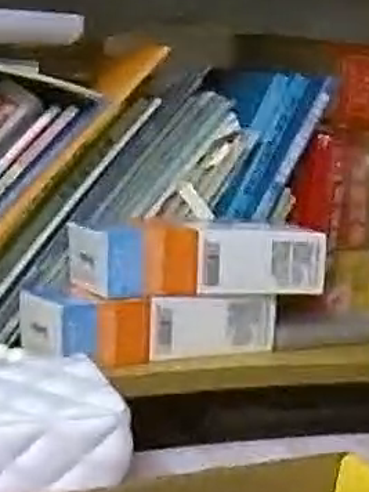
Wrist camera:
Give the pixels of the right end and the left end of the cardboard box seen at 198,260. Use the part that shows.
327,263 and 68,264
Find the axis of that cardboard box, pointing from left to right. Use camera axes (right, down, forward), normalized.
x=0.89, y=-0.03, z=0.46
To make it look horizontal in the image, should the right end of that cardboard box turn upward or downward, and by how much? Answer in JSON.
{"turn": "none", "degrees": 0}
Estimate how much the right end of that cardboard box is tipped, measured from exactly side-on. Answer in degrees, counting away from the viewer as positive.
29
